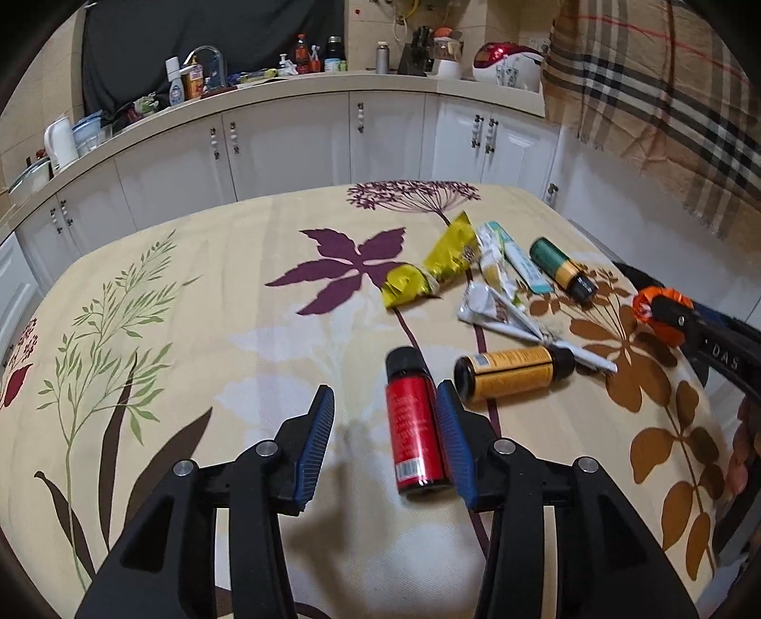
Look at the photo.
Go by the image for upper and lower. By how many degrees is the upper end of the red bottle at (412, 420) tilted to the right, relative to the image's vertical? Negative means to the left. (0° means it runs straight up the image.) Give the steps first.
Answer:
Ends: upper (405, 346); lower (418, 492)
Result: -5
